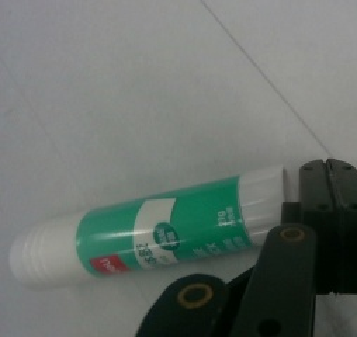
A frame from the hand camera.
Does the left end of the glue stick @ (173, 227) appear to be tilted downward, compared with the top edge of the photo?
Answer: Yep
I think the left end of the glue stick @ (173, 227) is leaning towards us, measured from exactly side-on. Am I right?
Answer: Nope
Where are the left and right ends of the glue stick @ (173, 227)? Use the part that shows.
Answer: (11, 269) and (289, 197)
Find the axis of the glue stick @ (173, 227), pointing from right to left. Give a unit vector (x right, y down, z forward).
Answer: [-0.87, 0.26, 0.42]
